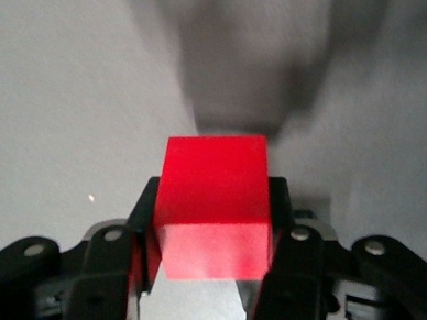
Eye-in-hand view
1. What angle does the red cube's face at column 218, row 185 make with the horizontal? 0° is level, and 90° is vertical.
86°
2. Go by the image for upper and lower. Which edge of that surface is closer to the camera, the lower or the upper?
lower
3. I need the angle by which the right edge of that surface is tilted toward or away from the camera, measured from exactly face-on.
toward by 3°
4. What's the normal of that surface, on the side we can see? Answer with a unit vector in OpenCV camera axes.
[-0.06, -0.58, -0.81]
